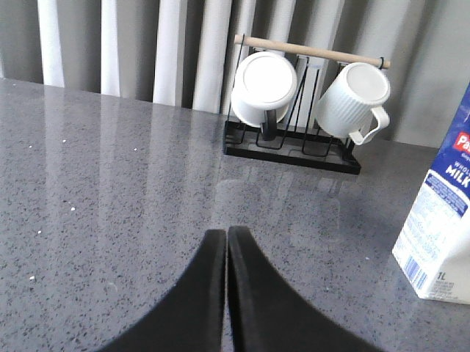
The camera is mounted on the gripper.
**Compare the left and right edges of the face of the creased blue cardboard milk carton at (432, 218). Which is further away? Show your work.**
Normal (right, down, forward): x=-0.99, y=-0.11, z=-0.11
Result: The left edge.

